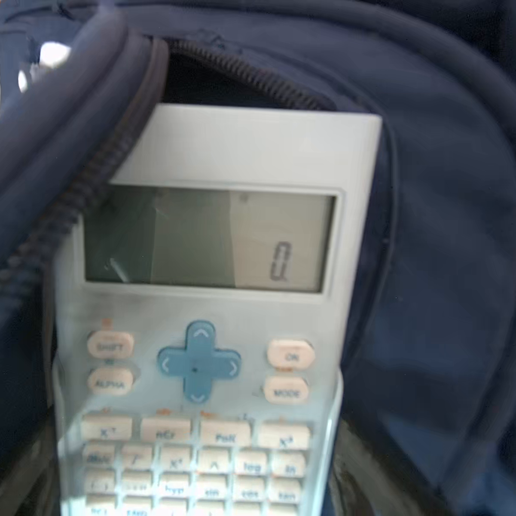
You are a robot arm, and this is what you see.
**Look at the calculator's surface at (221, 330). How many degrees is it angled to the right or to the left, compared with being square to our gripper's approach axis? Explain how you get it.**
Normal (right, down, forward): (0.21, 0.19, -0.96)
Fingers: (-0.21, -0.47, 0.86)
Result: 2° left

